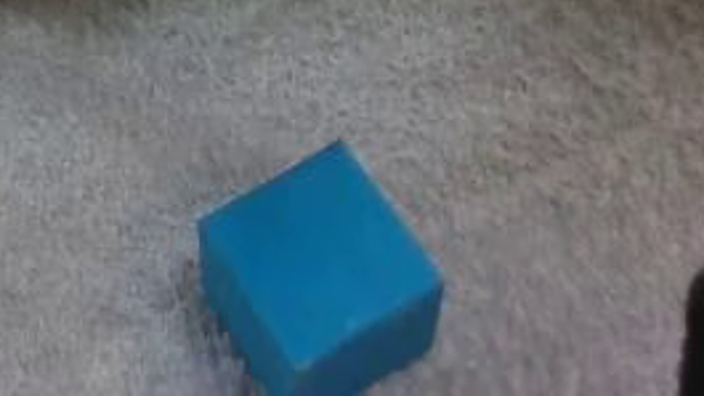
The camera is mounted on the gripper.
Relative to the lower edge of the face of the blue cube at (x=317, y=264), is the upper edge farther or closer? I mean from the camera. farther
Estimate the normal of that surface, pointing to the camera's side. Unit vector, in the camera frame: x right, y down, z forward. x=0.00, y=-0.36, z=-0.93
